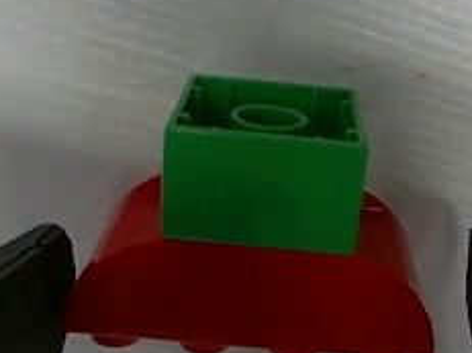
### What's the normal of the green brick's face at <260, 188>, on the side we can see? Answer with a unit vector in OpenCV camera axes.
[-0.06, 0.37, -0.93]

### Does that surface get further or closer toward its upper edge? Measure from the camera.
Closer

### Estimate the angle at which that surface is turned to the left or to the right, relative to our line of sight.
2° left

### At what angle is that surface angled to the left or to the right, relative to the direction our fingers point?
1° right

